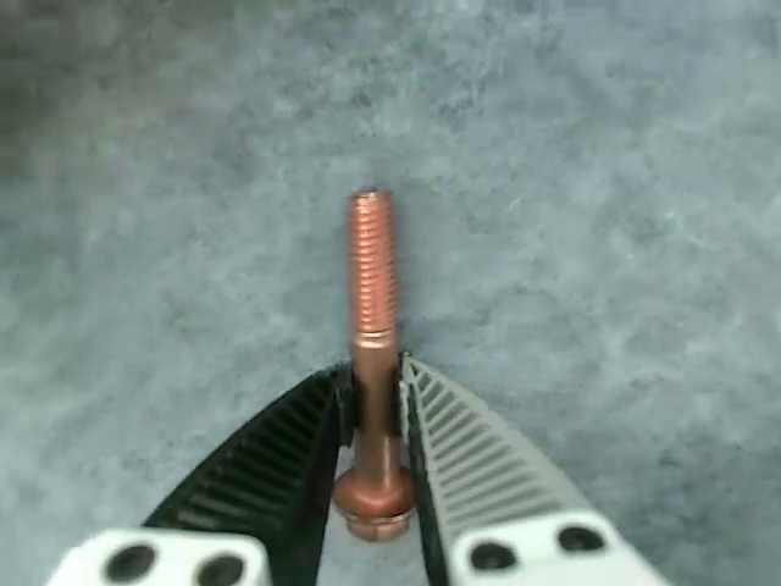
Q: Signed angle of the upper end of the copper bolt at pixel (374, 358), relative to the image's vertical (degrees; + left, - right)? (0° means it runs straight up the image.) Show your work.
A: Ends: upper (371, 191); lower (378, 540)
Result: 1
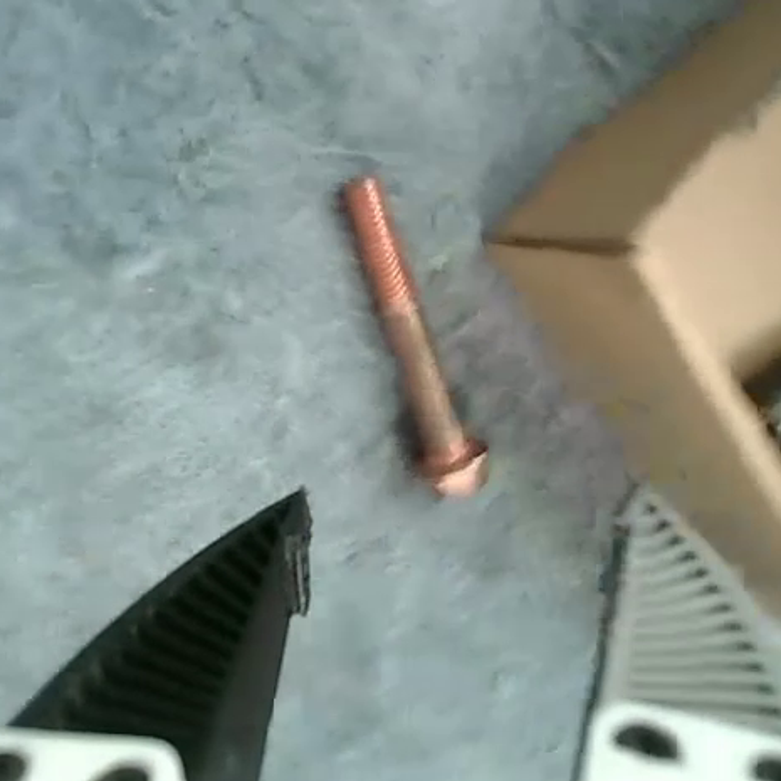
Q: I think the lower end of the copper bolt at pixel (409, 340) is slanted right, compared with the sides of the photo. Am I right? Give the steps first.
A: Ends: lower (462, 496); upper (354, 179)
Result: yes
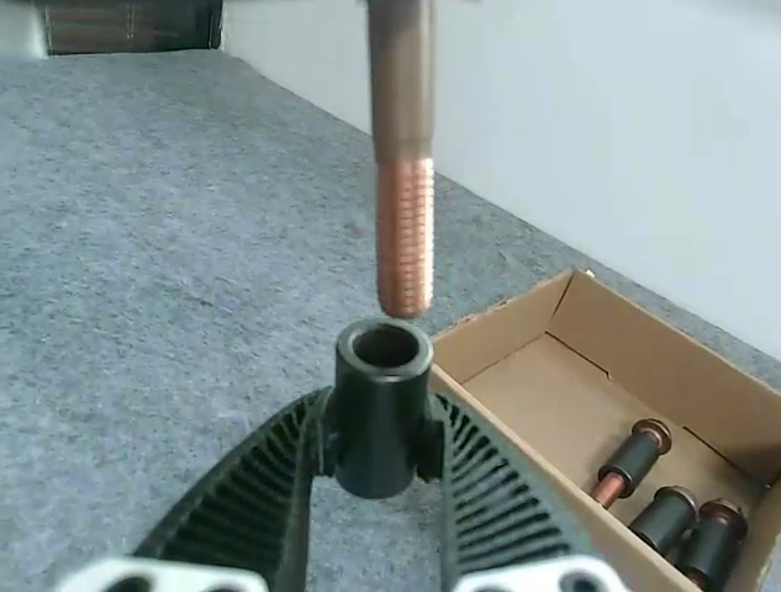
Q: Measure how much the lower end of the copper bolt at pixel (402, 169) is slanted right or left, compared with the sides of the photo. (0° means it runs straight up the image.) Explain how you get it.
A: Ends: lower (405, 317); upper (399, 0)
Result: right by 1 deg
